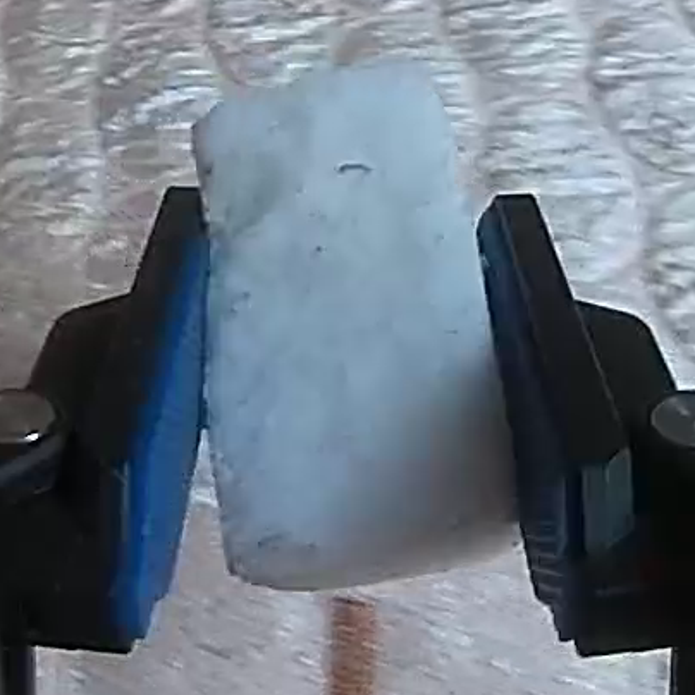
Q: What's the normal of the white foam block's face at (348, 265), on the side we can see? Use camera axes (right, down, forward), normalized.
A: x=-0.14, y=-0.36, z=-0.92
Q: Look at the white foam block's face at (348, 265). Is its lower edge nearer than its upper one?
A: Yep
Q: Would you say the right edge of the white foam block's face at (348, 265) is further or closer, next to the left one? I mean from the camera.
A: Closer
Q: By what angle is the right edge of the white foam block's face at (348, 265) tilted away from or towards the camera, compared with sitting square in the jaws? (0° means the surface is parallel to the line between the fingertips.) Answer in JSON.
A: {"direction": "towards", "degrees": 9}
